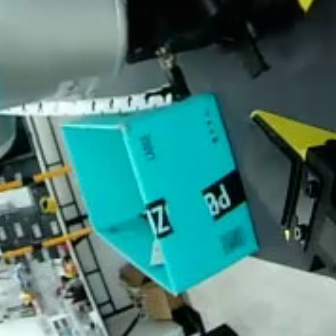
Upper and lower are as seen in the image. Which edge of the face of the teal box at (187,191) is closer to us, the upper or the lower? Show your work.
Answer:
Normal (right, down, forward): x=0.46, y=0.08, z=-0.88
Result: Upper
